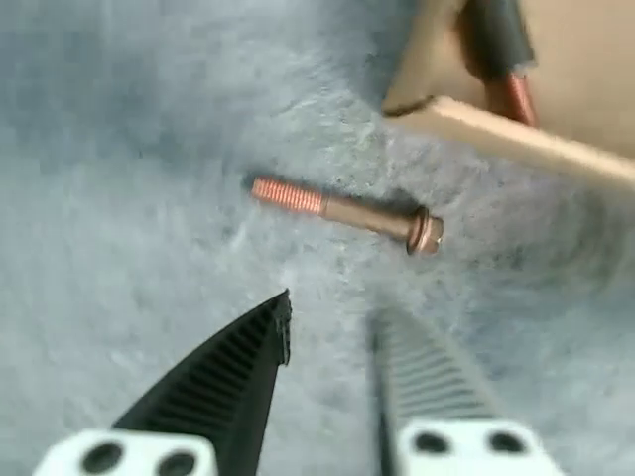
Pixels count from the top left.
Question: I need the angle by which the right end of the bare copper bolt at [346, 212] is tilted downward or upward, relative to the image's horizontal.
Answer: 15° down

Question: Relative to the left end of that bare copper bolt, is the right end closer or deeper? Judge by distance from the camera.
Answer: Deeper

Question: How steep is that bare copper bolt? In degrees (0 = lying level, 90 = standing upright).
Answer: 0°

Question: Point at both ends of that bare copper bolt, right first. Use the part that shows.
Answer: [441, 238] and [252, 187]

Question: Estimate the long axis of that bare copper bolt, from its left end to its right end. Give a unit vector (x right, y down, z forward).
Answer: (0.96, 0.25, 0.09)

